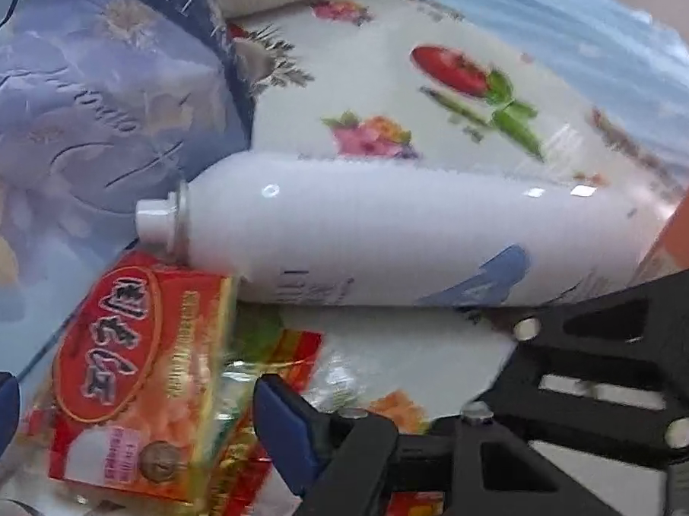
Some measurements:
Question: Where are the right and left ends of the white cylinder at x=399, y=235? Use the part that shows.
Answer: x=654, y=256 and x=136, y=219

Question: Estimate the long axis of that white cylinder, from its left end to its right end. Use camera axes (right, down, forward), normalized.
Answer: x=0.94, y=0.05, z=0.33

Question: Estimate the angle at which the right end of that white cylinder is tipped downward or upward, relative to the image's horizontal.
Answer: 4° down

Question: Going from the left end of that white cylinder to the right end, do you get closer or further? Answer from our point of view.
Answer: Further

